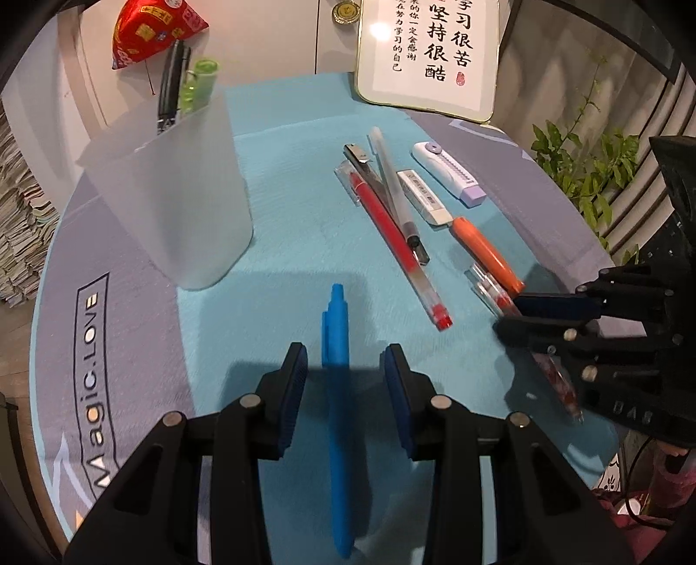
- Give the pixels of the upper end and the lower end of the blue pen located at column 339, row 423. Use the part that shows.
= column 334, row 283 and column 347, row 558
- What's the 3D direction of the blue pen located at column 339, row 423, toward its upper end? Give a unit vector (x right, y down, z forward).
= [-0.04, -0.88, 0.47]
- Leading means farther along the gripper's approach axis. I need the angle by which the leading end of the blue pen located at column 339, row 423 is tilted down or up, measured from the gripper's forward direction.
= Up by 47 deg
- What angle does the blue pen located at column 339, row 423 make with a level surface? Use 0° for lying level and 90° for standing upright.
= 1 deg
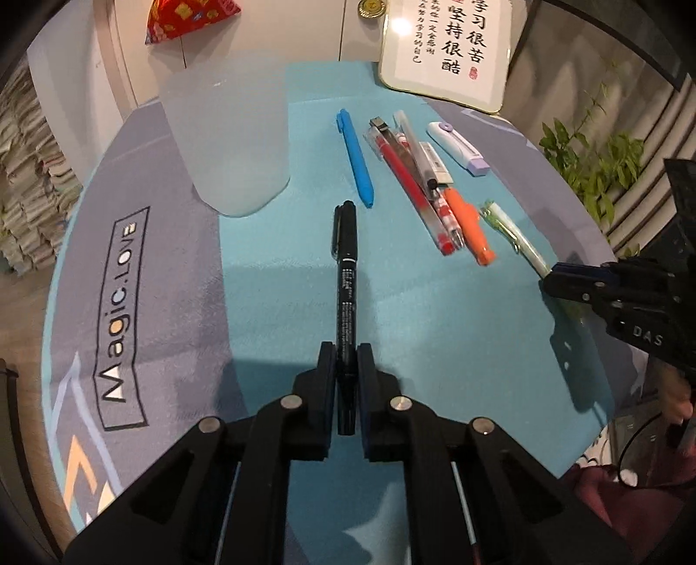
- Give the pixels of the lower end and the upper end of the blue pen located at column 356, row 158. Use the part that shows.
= column 370, row 208 and column 340, row 109
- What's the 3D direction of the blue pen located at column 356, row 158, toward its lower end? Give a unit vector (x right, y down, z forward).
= [0.15, 0.89, -0.43]
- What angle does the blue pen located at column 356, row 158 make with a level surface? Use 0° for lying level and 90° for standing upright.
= 1 deg
